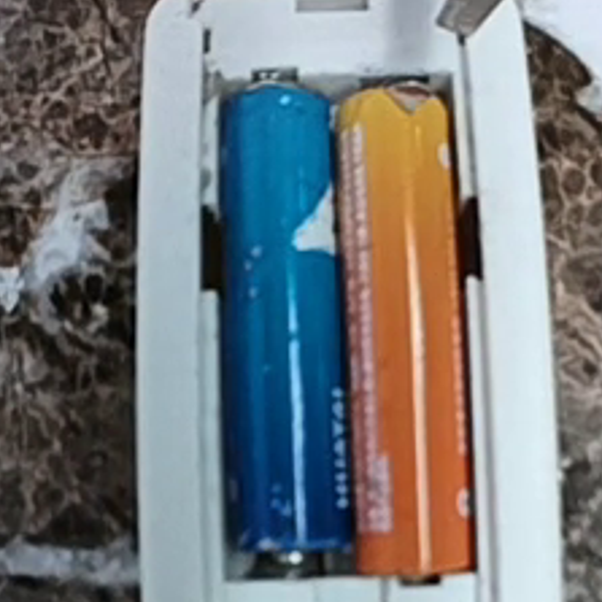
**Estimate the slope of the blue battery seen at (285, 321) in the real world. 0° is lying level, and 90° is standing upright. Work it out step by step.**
Ends: lower (300, 559); upper (273, 84)
Axis, upper to lower (right, down, forward): x=0.06, y=0.97, z=-0.25
Up: x=-0.13, y=-0.25, z=-0.96
Result: 0 degrees

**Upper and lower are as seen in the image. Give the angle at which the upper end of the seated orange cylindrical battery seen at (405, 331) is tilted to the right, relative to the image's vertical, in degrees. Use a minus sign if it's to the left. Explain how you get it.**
Ends: upper (388, 85); lower (418, 576)
Result: -4

